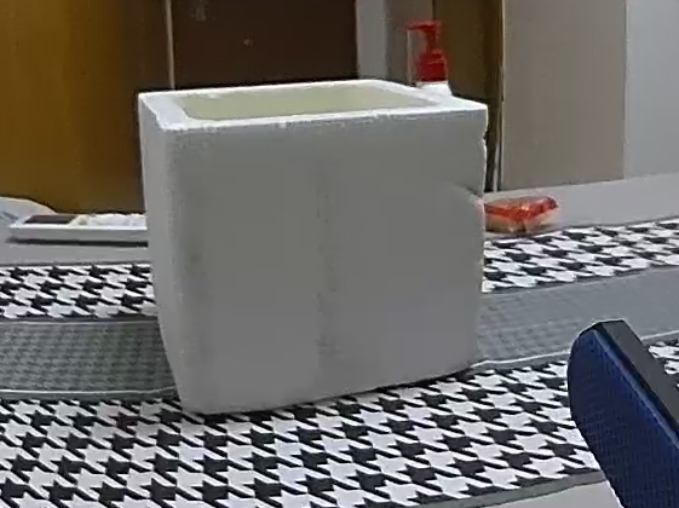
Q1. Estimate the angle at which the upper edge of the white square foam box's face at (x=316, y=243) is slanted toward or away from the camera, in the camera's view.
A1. 18 degrees toward

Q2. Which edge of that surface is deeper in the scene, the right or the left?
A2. right

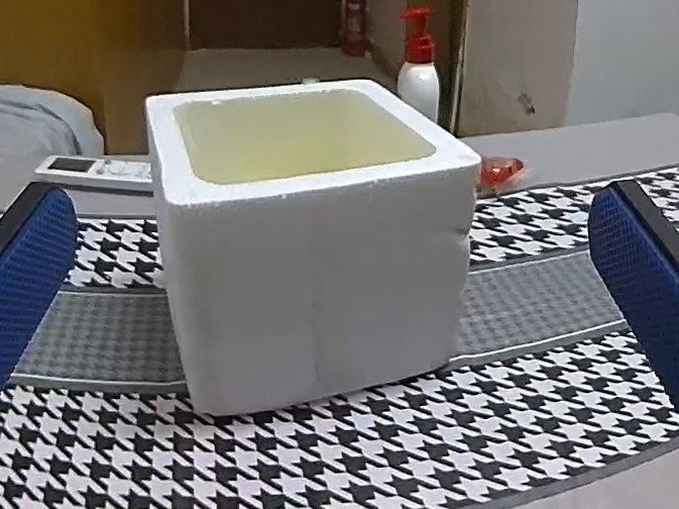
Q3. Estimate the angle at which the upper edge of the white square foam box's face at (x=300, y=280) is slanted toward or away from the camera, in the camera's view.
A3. 36 degrees toward

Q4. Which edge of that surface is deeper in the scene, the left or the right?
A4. right

